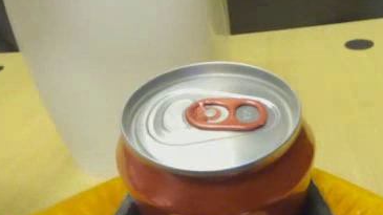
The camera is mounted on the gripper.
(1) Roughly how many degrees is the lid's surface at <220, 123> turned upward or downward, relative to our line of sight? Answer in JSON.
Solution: {"direction": "up", "degrees": 33}
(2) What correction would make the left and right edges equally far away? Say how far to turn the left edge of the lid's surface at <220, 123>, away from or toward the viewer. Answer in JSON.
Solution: {"turn": "toward", "degrees": 5}
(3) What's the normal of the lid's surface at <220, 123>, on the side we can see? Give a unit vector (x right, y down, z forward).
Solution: x=-0.14, y=-0.59, z=-0.79
